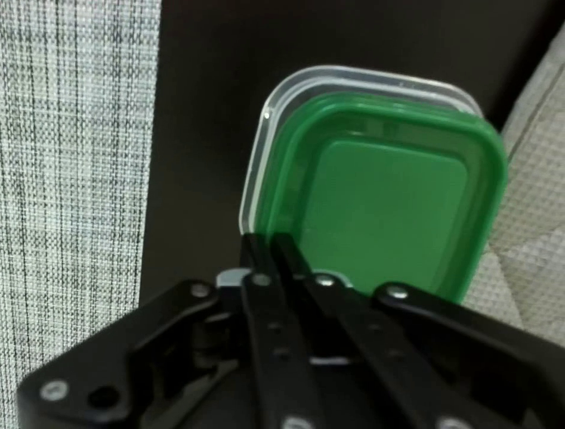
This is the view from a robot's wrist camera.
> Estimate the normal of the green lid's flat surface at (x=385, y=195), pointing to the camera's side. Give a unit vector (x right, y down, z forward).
(0.21, 0.31, -0.93)
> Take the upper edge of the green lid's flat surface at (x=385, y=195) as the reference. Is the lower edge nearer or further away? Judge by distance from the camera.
Further away
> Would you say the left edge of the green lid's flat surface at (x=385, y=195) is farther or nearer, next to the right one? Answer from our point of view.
Nearer
